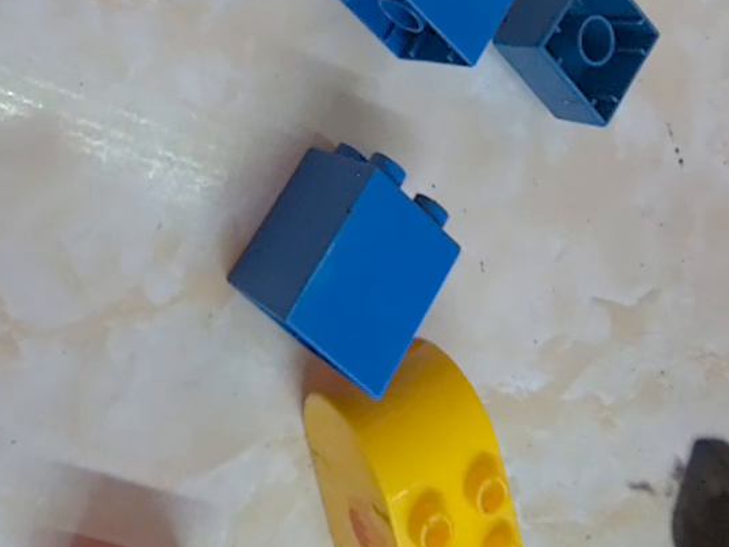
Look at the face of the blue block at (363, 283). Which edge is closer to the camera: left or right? Left.
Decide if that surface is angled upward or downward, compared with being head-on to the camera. Down.
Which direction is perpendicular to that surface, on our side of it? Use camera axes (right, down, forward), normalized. [0.50, 0.22, -0.83]
